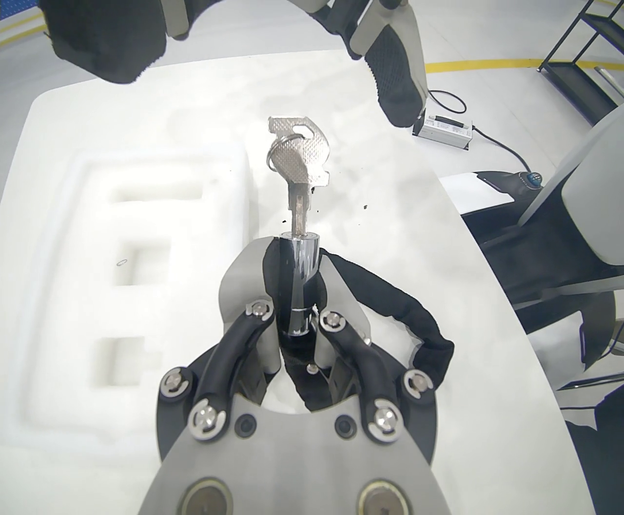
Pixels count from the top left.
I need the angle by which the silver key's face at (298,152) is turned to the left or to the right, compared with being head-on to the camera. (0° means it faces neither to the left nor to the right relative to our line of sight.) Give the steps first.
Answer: Normal (right, down, forward): [0.08, 0.29, -0.95]
Result: 2° right
